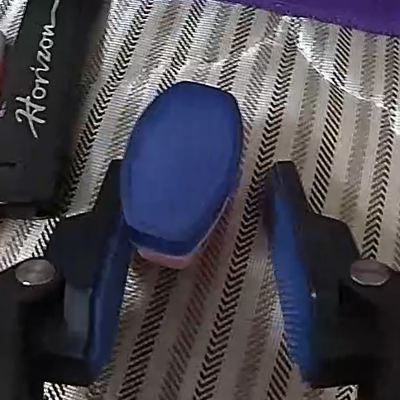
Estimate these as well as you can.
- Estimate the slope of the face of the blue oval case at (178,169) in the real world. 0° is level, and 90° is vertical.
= 5 degrees
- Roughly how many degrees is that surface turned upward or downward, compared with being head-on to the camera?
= upward by 19 degrees
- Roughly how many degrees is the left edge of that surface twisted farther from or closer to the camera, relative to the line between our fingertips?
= farther from the camera by 4 degrees
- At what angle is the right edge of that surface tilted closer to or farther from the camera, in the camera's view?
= closer to the camera by 6 degrees
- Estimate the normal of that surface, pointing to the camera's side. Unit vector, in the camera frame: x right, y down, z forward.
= [-0.06, -0.27, -0.96]
